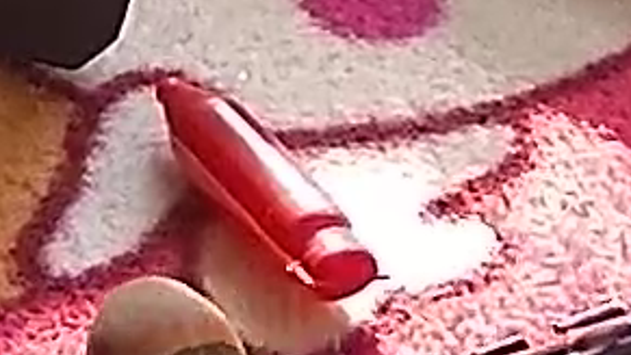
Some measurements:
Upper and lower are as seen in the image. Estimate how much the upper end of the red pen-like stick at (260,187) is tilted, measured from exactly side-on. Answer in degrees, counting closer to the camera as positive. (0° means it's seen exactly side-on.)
-41
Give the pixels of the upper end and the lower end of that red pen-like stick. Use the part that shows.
(159,80) and (362,293)
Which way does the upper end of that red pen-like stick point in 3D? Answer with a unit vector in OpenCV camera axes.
(-0.55, -0.54, 0.64)
